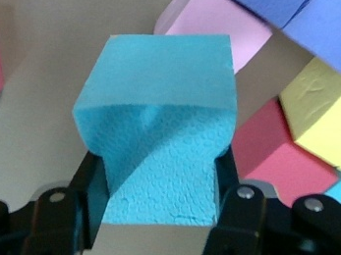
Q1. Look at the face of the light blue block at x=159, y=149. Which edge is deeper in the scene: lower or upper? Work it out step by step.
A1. Normal (right, down, forward): [-0.08, 0.59, -0.80]
Result: Lower.

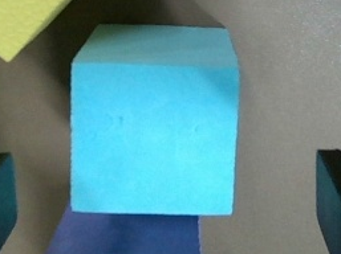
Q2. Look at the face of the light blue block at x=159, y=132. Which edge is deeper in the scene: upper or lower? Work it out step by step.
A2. Normal (right, down, forward): [-0.02, 0.39, -0.92]
Result: Lower.

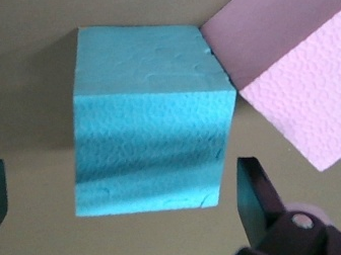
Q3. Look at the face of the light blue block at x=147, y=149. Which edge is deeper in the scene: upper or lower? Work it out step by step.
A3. Normal (right, down, forward): [0.17, 0.60, -0.78]
Result: Lower.

